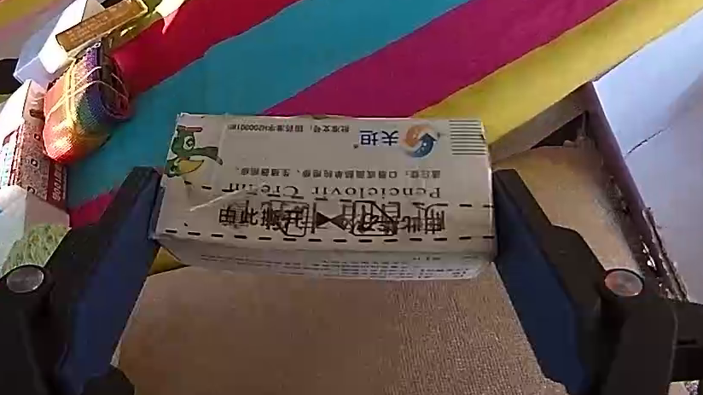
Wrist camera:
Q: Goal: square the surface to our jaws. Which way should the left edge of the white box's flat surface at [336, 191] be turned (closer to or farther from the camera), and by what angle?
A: turn it closer to the camera by 4°
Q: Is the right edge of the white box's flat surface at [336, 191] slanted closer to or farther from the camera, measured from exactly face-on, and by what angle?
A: closer to the camera by 3°
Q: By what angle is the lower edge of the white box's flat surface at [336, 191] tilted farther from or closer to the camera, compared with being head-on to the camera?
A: closer to the camera by 21°
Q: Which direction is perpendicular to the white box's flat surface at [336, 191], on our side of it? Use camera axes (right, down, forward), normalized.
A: (-0.02, -0.35, -0.94)
